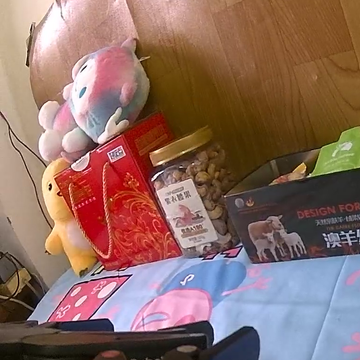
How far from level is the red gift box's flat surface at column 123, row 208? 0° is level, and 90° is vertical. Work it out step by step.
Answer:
Normal (right, down, forward): (-0.49, 0.41, -0.77)
Up: (-0.45, -0.88, -0.17)
Result: 89°
